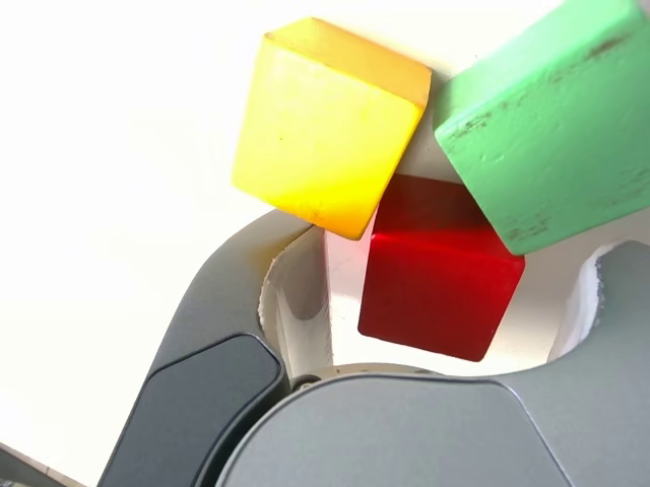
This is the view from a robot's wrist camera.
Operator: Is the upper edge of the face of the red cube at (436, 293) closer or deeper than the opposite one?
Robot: closer
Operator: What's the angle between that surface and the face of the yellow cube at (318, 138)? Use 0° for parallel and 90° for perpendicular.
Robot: 3°
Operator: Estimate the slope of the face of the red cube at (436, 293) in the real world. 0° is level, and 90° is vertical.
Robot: 6°
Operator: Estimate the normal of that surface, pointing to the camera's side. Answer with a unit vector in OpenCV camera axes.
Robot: x=-0.24, y=0.48, z=-0.85
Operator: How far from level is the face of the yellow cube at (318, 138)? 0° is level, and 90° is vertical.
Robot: 3°
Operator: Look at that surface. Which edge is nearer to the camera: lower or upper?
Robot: upper
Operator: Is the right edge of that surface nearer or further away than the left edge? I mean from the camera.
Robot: nearer
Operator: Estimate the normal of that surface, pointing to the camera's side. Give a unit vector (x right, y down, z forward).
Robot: x=-0.25, y=0.52, z=-0.81
